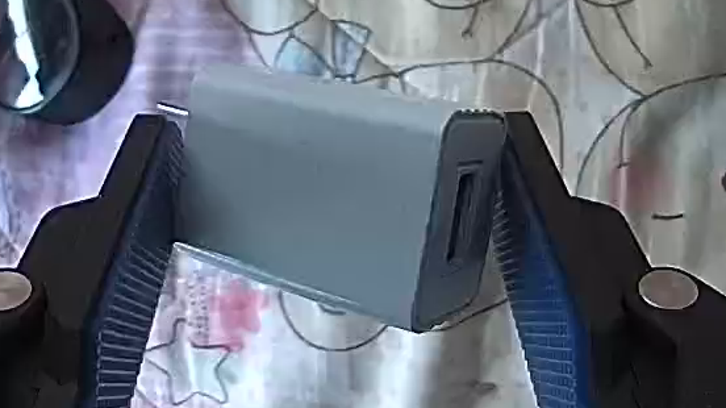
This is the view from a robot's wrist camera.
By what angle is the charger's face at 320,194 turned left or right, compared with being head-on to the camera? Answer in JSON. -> {"direction": "left", "degrees": 32}
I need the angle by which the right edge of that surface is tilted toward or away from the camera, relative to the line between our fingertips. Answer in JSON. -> {"direction": "toward", "degrees": 32}
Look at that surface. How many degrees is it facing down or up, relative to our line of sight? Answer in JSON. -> {"direction": "down", "degrees": 7}
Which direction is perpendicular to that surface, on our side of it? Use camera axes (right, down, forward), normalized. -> (-0.48, 0.12, -0.87)
